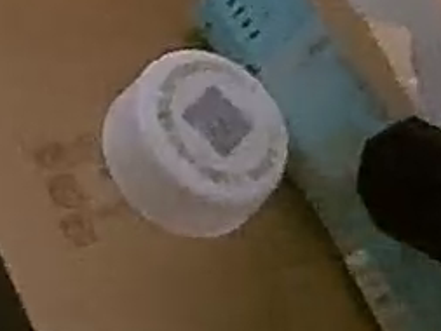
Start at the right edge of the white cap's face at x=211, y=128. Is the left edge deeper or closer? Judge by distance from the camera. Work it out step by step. Normal (right, down, forward): x=0.47, y=-0.44, z=-0.76
Result: Closer
